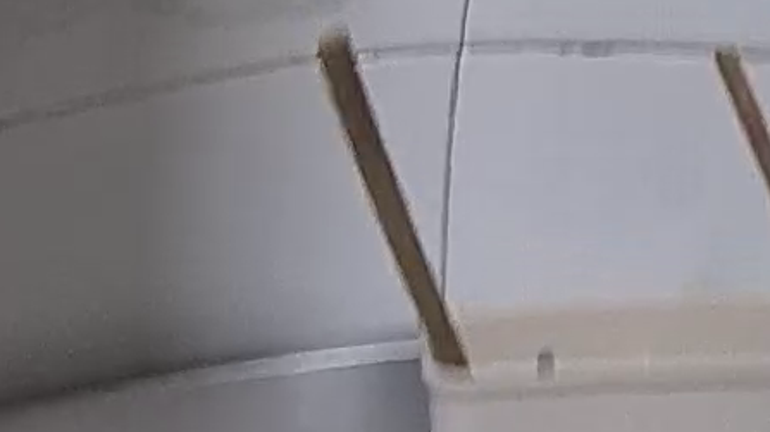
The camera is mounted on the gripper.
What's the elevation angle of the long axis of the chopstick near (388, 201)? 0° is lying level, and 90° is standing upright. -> 63 deg
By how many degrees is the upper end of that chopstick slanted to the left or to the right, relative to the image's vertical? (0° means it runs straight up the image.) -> 21 deg to the left
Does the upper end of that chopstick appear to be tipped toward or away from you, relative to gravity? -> toward me
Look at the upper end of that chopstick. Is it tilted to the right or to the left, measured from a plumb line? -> to the left
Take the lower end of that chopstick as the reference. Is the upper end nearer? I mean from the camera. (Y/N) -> Y
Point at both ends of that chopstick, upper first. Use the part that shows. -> (328, 32) and (457, 370)
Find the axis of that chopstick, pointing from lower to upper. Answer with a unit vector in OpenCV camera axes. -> [-0.38, -0.82, -0.43]
